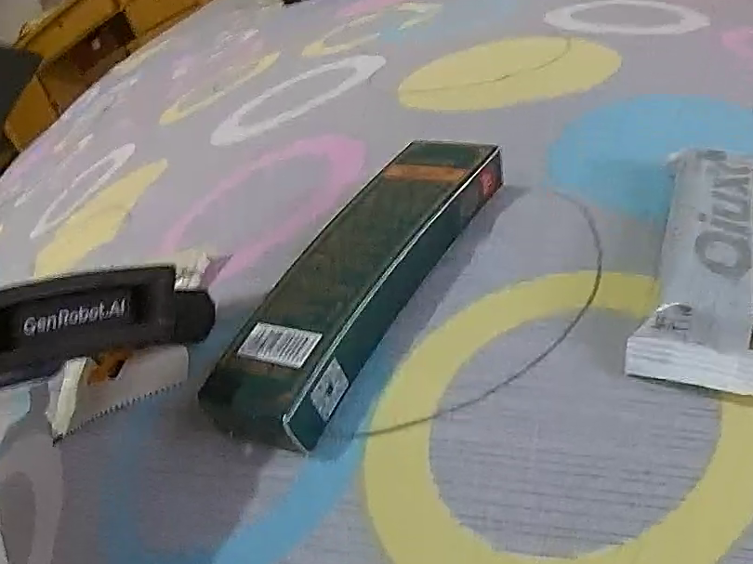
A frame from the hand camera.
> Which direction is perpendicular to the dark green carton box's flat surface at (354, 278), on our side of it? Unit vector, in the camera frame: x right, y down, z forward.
[-0.29, -0.71, -0.64]
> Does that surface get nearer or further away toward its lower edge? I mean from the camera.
Nearer
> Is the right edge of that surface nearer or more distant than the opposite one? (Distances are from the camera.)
Nearer
